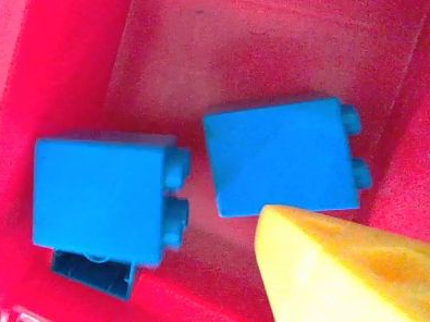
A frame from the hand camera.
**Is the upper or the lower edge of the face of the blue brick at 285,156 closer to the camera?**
upper

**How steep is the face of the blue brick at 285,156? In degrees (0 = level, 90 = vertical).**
3°

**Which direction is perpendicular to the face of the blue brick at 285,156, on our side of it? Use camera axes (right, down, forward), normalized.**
x=-0.05, y=0.21, z=-0.98

